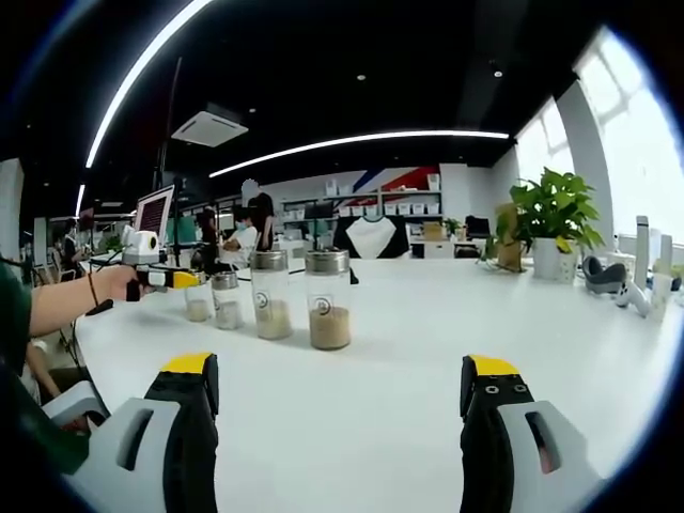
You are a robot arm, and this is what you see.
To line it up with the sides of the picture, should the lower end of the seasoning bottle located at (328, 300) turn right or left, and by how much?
Turn it 3° left
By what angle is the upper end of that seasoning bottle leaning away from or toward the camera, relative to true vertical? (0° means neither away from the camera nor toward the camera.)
0°
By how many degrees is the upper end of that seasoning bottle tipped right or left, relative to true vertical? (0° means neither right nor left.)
0°
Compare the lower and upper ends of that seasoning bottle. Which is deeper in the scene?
The lower end
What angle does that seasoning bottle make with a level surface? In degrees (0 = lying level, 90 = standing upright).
90°
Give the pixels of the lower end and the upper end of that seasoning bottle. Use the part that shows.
(331, 349) and (326, 251)
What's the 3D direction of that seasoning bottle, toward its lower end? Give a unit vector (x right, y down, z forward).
(0.04, 0.99, 0.11)
